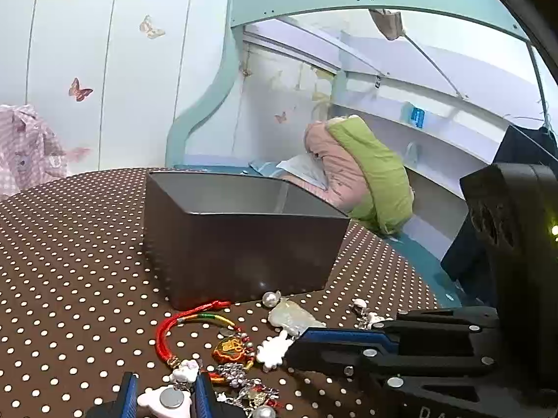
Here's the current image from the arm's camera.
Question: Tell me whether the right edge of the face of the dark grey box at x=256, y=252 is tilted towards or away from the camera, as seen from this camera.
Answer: away

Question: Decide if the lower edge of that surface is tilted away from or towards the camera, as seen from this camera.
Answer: away

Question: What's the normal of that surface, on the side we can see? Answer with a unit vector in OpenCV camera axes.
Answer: [0.58, 0.38, -0.72]

